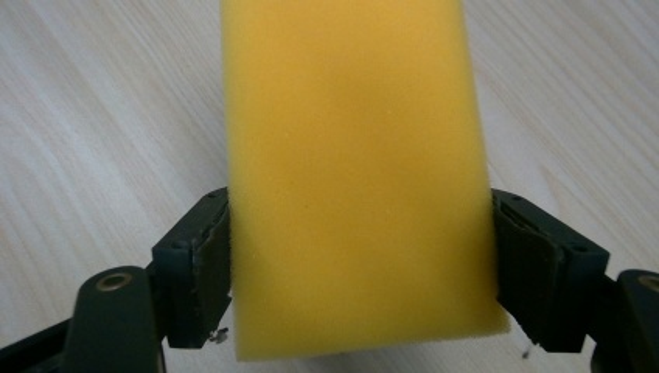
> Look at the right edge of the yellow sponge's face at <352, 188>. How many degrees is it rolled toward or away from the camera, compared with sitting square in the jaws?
0°.
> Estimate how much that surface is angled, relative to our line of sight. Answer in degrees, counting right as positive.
5
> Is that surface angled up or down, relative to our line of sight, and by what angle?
Up by 4°.
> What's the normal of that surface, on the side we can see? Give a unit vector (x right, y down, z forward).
[0.01, -0.08, -1.00]
